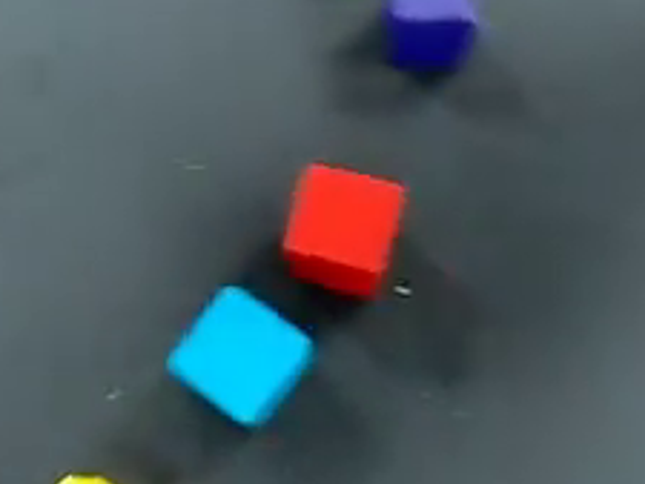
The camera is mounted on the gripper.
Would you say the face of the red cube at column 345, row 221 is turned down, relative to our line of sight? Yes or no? no
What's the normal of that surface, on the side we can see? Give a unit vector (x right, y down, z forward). [0.00, -0.36, -0.93]
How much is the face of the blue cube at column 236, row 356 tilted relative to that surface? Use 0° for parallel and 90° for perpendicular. 1°
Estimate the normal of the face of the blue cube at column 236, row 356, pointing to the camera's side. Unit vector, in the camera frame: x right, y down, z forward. [0.01, -0.35, -0.94]
